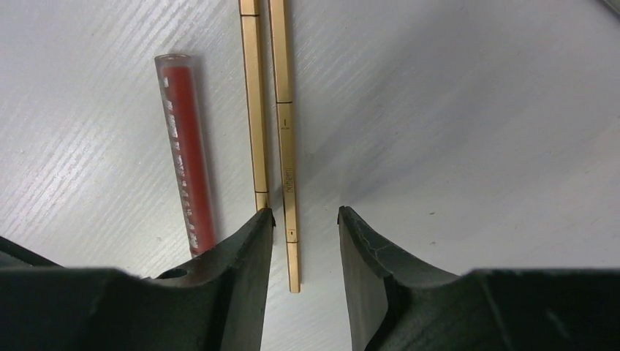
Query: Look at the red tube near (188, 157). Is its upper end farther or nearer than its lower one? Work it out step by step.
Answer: Ends: upper (172, 54); lower (204, 253)
Axis, lower to upper (right, down, forward): (0.05, -0.86, -0.51)
Result: nearer
